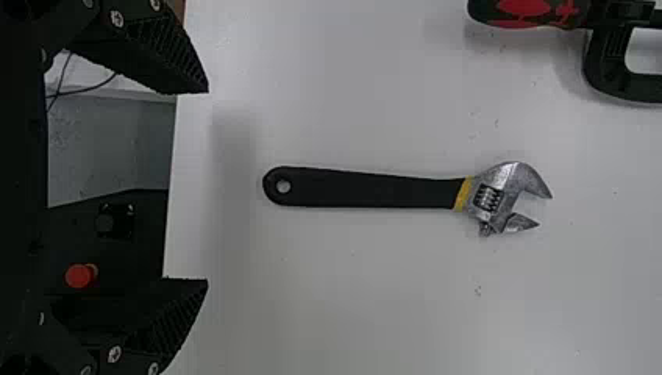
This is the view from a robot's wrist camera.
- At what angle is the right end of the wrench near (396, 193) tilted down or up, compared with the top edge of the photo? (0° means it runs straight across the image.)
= 3° down
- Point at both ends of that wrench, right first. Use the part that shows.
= (551, 202) and (262, 185)
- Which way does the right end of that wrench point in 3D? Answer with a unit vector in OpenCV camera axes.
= [1.00, 0.06, 0.07]
